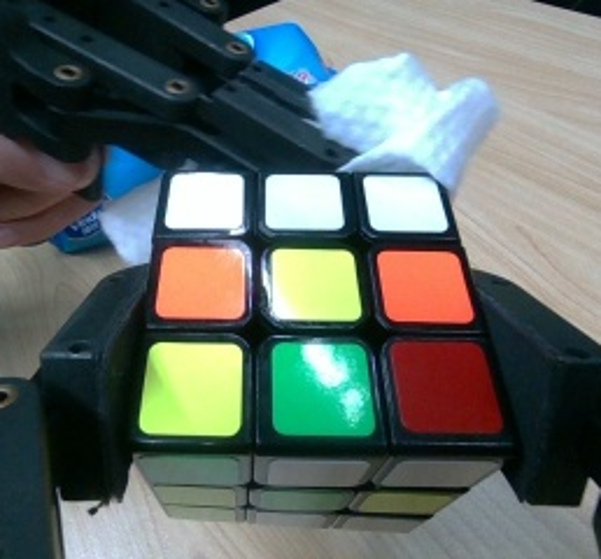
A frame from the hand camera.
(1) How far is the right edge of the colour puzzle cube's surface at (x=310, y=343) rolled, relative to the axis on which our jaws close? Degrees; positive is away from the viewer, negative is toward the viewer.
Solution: 1
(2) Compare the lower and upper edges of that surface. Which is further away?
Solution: the upper edge
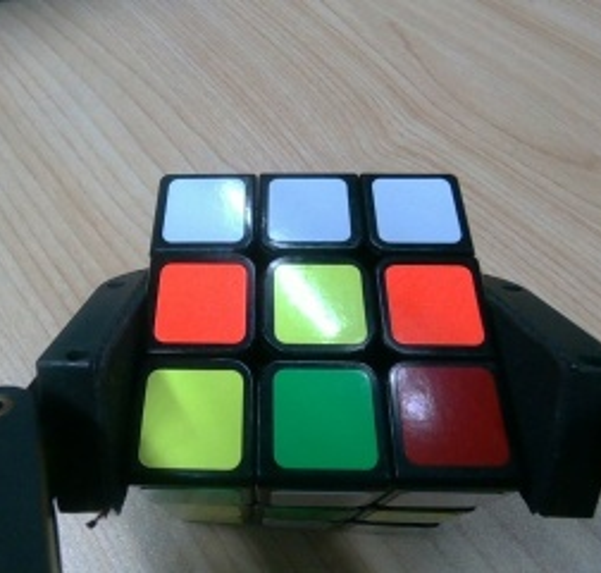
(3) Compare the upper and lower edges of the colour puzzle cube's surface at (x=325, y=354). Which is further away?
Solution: the upper edge
